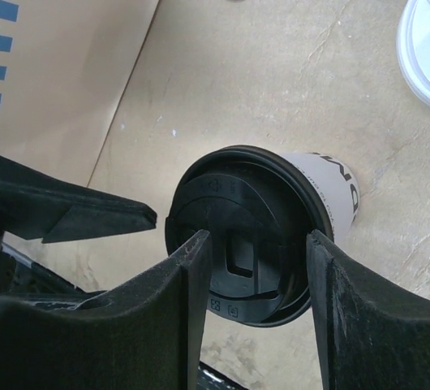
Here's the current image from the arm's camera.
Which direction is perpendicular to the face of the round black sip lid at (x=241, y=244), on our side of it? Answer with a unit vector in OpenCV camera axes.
[-0.65, 0.18, -0.74]
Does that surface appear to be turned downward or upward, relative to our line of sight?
down
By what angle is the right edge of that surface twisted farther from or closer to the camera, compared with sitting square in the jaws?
33° closer
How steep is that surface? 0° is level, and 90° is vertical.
3°
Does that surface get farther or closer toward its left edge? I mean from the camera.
farther
